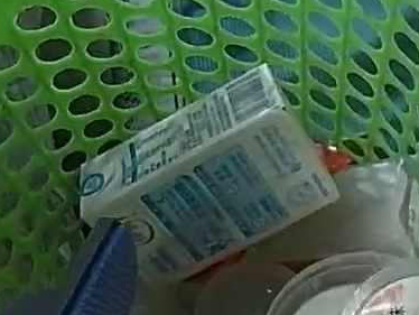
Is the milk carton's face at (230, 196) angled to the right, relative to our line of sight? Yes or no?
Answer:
yes
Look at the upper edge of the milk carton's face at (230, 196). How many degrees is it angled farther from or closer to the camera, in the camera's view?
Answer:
40 degrees closer to the camera
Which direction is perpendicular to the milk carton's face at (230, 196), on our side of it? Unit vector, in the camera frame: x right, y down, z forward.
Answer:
x=0.12, y=0.60, z=-0.79
